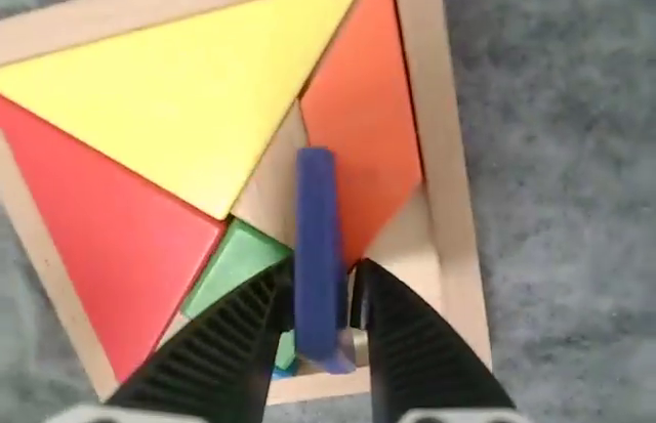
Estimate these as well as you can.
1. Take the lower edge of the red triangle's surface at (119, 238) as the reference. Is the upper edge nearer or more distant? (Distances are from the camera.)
Nearer
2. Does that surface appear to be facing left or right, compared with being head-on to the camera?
Left
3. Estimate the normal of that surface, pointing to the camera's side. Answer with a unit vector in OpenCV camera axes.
(-0.15, 0.39, -0.91)
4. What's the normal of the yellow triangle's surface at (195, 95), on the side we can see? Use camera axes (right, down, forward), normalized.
(-0.13, 0.34, -0.93)
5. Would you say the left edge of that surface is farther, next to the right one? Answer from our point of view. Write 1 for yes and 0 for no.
1
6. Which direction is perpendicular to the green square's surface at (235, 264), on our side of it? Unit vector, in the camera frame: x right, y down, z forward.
(-0.05, 0.39, -0.92)
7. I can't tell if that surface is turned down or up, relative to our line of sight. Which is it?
Down
